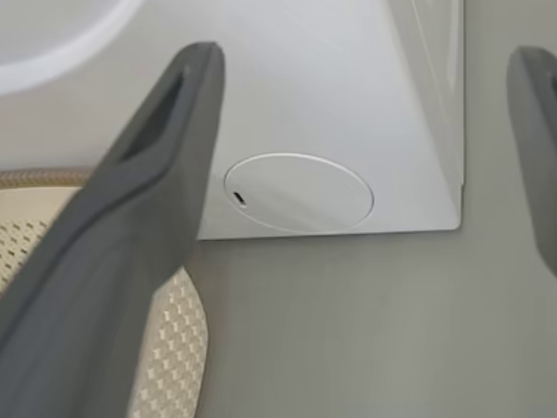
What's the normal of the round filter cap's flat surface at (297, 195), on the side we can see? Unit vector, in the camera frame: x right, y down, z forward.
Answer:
(-0.15, 0.87, -0.47)
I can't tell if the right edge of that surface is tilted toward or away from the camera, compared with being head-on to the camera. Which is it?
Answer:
toward the camera
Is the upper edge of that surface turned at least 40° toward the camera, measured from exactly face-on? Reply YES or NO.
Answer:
YES
